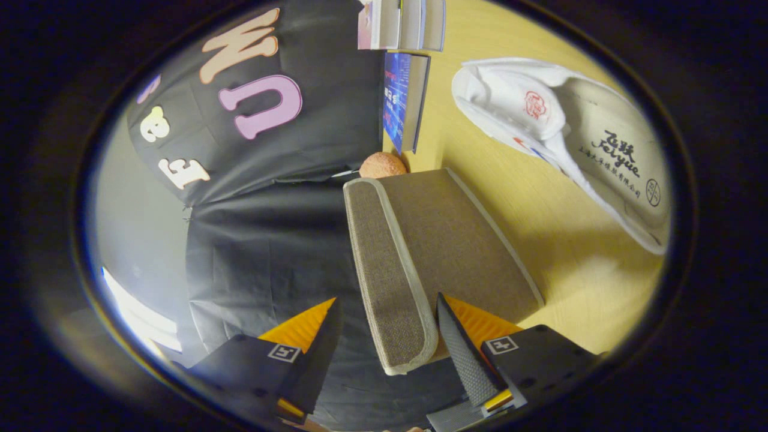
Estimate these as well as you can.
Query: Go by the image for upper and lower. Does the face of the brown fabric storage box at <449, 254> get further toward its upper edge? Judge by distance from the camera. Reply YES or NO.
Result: YES
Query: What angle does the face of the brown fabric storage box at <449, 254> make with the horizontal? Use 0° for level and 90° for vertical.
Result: 85 degrees.
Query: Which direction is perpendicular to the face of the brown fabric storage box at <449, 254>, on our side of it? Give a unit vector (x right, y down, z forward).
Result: (0.07, -0.66, -0.75)
